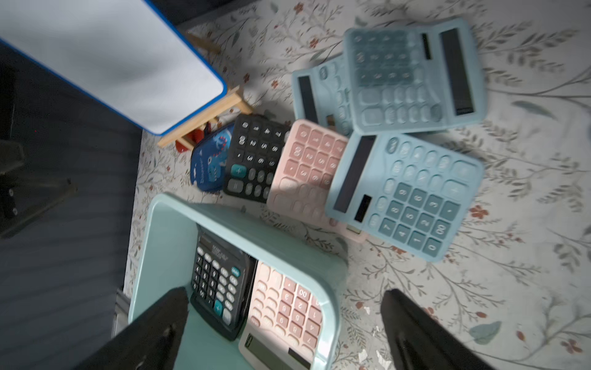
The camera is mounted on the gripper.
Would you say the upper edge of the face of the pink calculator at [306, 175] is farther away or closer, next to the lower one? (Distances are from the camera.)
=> closer
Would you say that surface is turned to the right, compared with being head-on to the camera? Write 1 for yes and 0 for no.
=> 1
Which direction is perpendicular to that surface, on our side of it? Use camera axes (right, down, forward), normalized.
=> [0.15, 0.18, -0.97]
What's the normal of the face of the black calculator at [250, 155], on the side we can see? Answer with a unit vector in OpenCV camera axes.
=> [0.20, 0.13, -0.97]
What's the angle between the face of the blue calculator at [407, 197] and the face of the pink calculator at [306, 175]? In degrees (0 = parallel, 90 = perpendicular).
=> 21°
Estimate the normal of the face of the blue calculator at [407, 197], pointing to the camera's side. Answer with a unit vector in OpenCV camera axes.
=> [-0.19, 0.06, -0.98]
